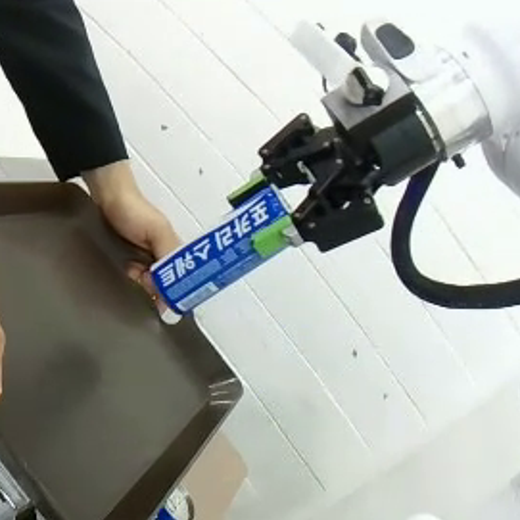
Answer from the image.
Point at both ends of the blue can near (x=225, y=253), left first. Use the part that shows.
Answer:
(x=161, y=296) and (x=289, y=210)
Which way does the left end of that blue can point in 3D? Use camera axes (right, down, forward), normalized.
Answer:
[-0.82, 0.53, 0.22]
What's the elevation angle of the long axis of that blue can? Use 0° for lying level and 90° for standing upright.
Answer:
85°.
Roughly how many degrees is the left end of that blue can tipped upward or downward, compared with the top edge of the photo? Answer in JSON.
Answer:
{"direction": "down", "degrees": 34}
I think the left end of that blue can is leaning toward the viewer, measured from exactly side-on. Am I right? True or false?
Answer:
False.
